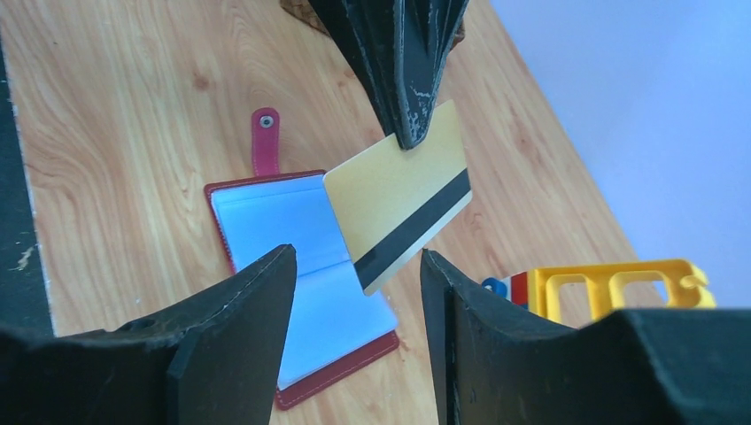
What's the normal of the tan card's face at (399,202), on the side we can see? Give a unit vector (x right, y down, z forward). (0.69, 0.06, -0.72)
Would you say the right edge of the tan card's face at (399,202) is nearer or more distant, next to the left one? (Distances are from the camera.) more distant
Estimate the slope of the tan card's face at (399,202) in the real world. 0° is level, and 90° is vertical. 29 degrees
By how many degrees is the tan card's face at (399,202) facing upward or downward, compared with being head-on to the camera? 3 degrees downward
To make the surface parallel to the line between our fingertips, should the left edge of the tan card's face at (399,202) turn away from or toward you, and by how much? turn it 44 degrees away from me
